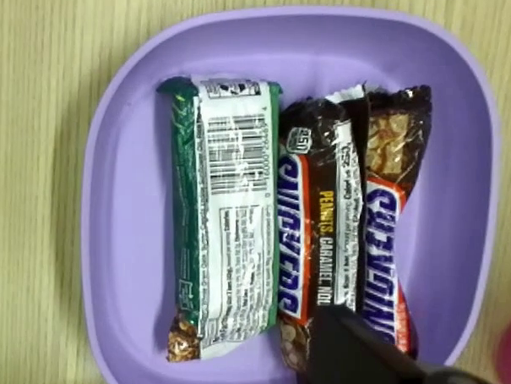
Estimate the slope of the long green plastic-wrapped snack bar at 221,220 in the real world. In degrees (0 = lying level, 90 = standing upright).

0°

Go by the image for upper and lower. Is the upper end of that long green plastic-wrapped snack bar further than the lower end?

No

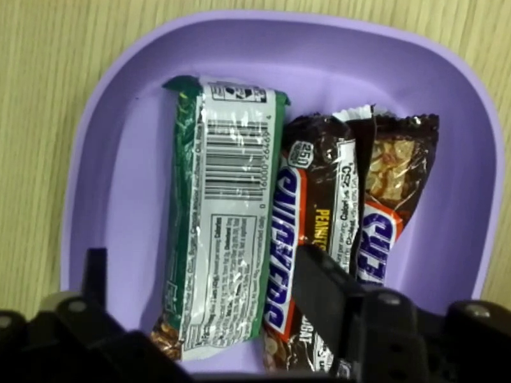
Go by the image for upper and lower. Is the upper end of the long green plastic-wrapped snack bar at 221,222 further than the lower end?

No

